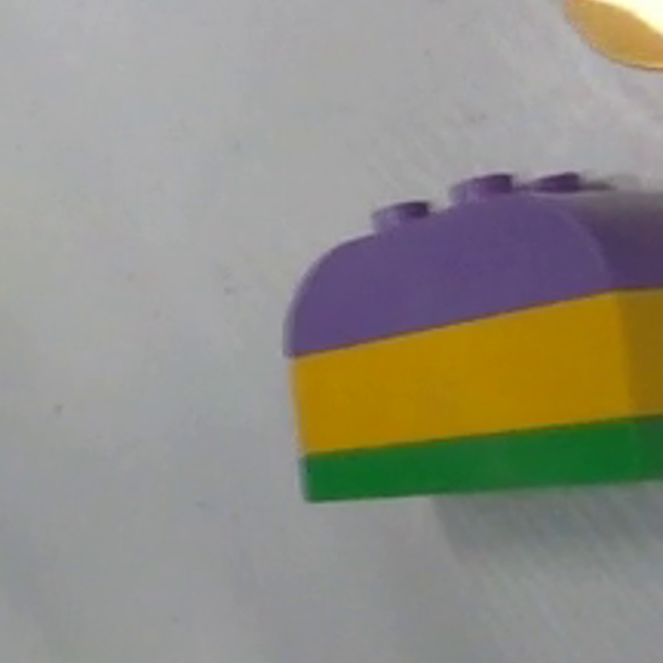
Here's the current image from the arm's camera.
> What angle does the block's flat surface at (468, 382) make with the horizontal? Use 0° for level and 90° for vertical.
0°.
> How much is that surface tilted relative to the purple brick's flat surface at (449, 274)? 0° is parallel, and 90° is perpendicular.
3°.
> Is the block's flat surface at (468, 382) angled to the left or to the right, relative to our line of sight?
To the left.
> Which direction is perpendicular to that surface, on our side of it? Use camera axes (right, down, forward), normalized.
(-0.68, 0.05, -0.73)
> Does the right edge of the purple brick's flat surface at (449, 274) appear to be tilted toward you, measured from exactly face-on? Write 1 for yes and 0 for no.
1
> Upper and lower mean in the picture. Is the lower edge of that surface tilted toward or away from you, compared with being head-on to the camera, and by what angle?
2° toward me.
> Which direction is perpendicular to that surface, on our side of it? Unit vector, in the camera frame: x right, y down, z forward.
(-0.68, 0.00, -0.73)
